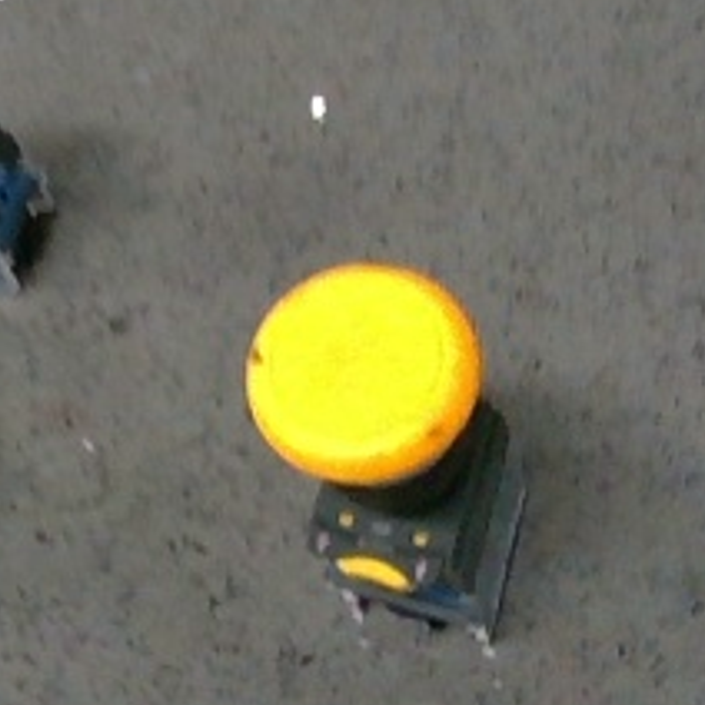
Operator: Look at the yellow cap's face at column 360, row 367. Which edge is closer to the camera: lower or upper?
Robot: The lower edge
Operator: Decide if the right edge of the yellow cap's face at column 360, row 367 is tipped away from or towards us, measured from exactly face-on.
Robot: Towards
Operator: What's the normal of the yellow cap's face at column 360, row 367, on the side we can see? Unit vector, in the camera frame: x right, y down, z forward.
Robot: (-0.22, -0.47, -0.86)
